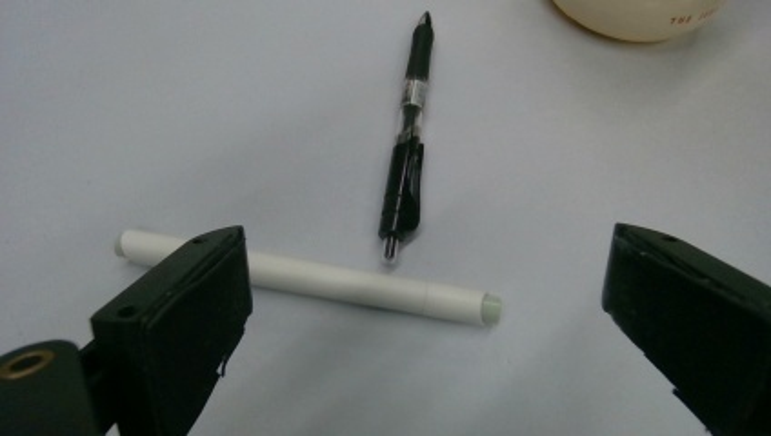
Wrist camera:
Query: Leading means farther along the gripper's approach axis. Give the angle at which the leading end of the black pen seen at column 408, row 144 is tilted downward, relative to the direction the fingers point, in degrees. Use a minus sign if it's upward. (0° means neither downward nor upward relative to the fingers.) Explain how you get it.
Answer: Ends: upper column 424, row 13; lower column 393, row 263
Axis, lower to upper (right, down, forward): (0.13, -0.90, 0.43)
Fingers: (0.00, -0.30, 0.95)
Result: -47
